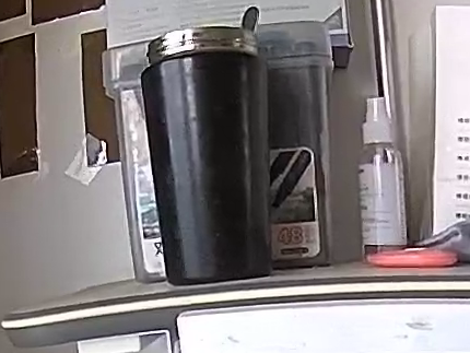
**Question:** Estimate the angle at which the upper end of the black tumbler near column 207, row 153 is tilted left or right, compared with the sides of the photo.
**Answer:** 7 deg left

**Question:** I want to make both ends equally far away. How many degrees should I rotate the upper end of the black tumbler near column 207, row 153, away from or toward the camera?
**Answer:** turn it 5 deg toward the camera

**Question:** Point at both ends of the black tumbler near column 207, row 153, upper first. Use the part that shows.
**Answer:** column 192, row 28 and column 223, row 281

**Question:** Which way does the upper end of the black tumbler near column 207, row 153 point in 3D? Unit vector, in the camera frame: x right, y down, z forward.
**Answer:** (-0.12, -0.99, 0.04)

